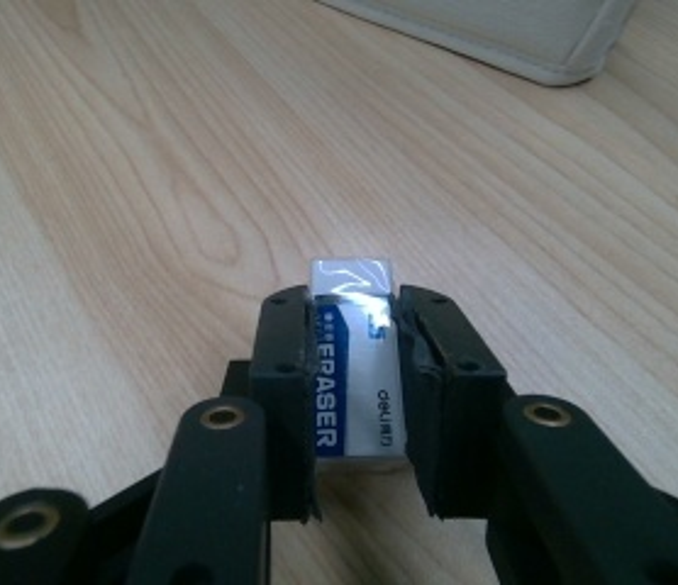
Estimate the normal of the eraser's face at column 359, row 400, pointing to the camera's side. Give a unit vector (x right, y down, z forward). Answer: [-0.01, -0.29, -0.96]
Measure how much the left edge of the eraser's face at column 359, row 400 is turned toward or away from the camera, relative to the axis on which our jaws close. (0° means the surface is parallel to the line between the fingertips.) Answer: 4 degrees away from the camera
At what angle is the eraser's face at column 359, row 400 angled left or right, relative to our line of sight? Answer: 2 degrees right
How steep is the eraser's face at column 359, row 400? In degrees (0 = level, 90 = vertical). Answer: 14 degrees
